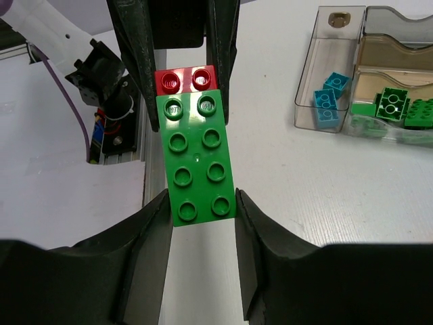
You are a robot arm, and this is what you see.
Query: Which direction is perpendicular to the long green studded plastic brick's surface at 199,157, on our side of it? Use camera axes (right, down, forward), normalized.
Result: x=0.08, y=-0.11, z=-0.99
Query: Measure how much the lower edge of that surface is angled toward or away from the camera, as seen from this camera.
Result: 8 degrees toward the camera.
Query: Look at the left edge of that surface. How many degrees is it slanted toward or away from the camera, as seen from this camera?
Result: 1 degree toward the camera.
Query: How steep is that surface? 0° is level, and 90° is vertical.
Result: 28 degrees.
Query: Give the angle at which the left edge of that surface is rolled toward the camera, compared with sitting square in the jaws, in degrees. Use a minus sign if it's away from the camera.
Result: 5
